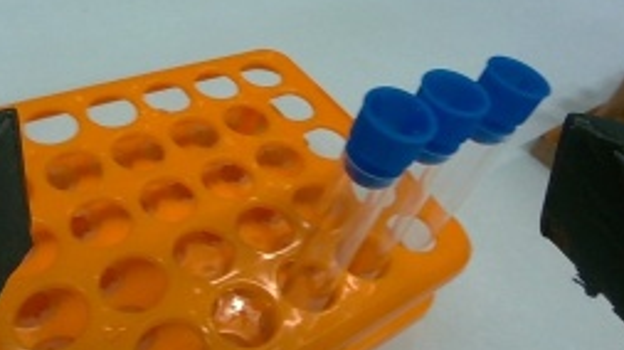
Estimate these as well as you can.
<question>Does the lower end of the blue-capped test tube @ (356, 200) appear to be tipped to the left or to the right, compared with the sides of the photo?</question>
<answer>Left.</answer>
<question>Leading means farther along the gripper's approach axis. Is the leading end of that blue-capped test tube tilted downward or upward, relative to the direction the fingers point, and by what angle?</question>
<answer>65° down.</answer>
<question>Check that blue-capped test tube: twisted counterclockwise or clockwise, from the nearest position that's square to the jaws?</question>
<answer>CW.</answer>
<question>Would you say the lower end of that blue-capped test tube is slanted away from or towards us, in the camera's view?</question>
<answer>Away.</answer>
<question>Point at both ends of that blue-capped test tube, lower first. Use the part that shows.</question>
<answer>(300, 308) and (410, 95)</answer>
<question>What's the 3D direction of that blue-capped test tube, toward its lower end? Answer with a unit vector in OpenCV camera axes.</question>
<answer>x=-0.25, y=0.63, z=0.74</answer>
